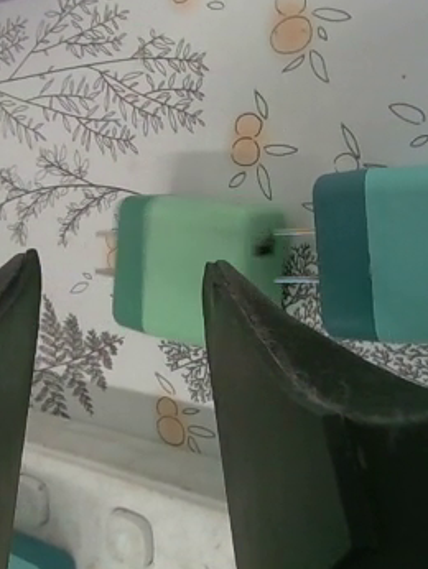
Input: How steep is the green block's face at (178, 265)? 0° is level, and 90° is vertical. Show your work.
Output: Normal (right, down, forward): x=-0.44, y=0.09, z=-0.89
Up: x=-0.50, y=0.12, z=-0.86
Result: 4°
